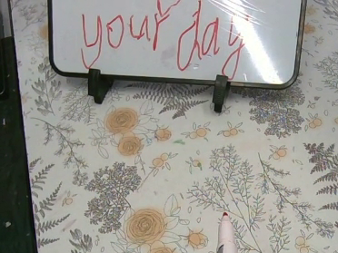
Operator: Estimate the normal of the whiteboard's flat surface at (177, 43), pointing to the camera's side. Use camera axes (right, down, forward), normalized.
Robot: [-0.30, -0.06, -0.95]
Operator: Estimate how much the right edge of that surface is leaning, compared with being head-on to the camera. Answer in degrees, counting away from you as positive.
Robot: -16
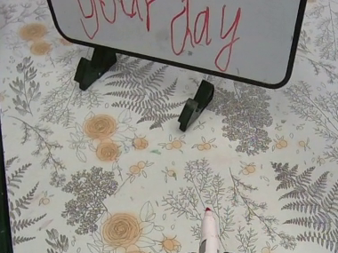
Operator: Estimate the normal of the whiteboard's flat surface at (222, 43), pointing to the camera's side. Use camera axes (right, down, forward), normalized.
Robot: [-0.47, 0.54, -0.70]
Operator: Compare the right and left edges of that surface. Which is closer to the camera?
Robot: the right edge
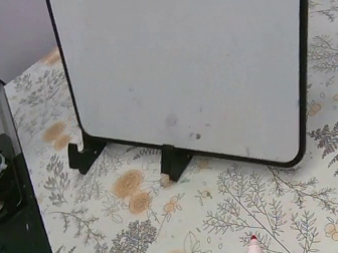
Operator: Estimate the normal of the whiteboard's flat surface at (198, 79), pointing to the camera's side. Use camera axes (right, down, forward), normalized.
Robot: [-0.64, 0.27, -0.72]
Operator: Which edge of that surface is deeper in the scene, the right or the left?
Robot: the left edge
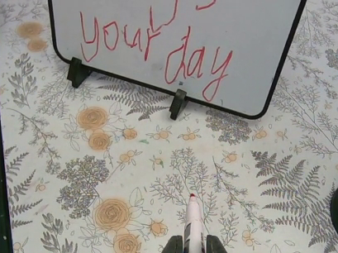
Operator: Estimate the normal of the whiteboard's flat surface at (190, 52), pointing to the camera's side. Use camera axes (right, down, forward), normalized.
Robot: [-0.37, 0.46, -0.81]
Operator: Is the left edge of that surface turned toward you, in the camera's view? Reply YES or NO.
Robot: NO
